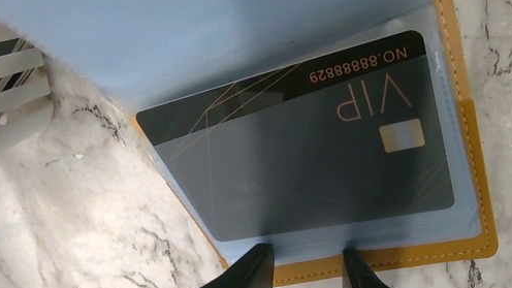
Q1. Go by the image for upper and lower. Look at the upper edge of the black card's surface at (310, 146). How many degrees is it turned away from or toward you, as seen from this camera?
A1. 24° toward me

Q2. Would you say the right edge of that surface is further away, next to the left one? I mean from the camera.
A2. No

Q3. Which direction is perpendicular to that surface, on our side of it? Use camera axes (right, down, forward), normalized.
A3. (-0.28, 0.40, -0.87)

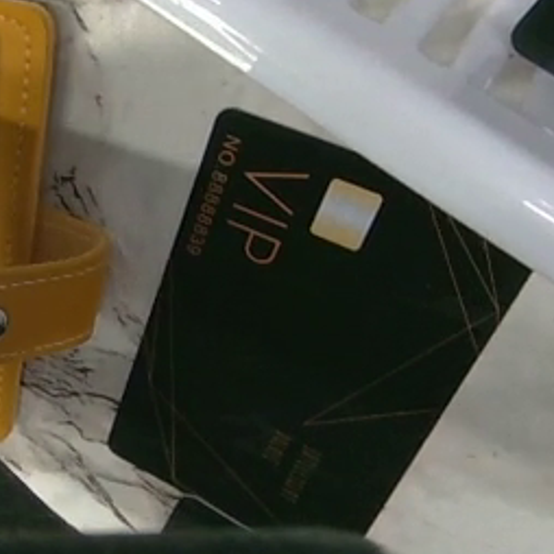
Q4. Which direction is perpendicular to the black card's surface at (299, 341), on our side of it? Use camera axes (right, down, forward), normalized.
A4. (-0.27, 0.41, -0.87)

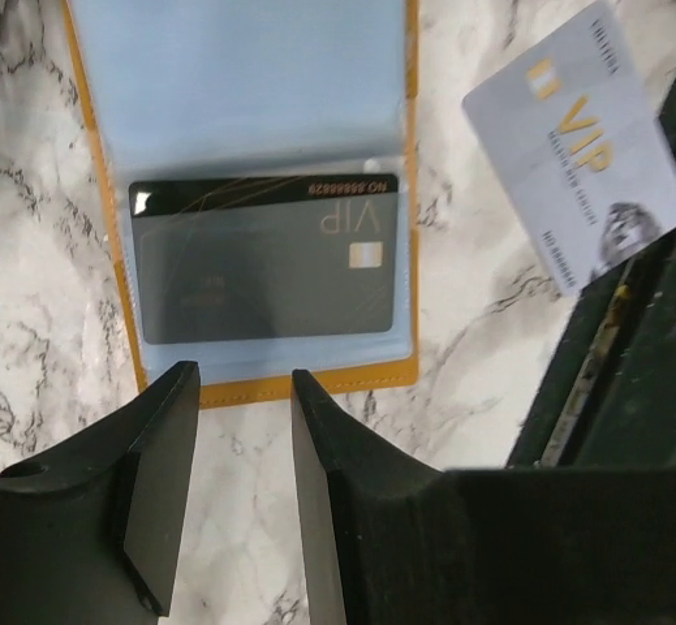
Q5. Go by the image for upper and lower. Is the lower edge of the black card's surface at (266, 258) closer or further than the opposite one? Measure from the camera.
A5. Further

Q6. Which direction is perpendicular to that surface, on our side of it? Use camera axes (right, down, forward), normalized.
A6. (0.22, 0.30, -0.93)

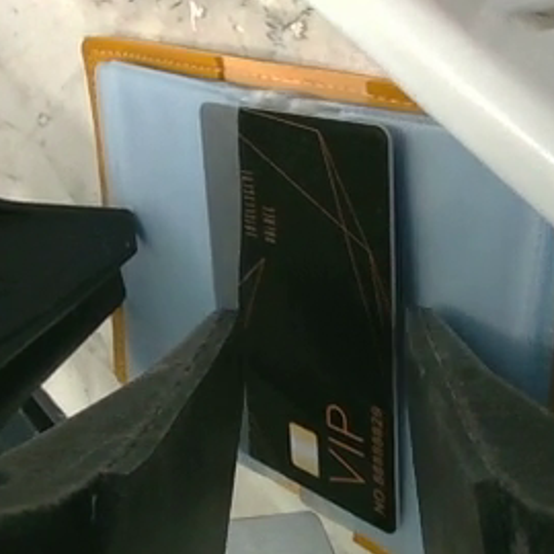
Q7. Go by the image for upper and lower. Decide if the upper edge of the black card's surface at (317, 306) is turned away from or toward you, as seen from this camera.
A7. Toward me

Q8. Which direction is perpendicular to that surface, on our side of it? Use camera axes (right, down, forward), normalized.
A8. (-0.73, 0.29, -0.61)

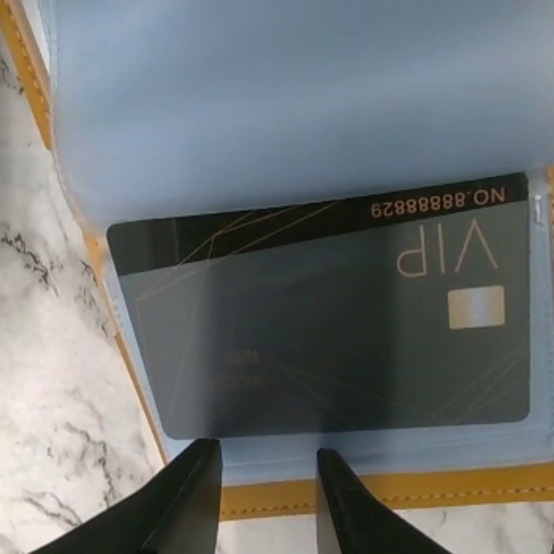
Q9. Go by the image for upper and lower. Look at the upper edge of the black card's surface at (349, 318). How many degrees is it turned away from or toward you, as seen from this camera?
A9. 20° toward me

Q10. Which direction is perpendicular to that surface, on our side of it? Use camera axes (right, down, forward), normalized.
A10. (-0.18, 0.27, -0.95)

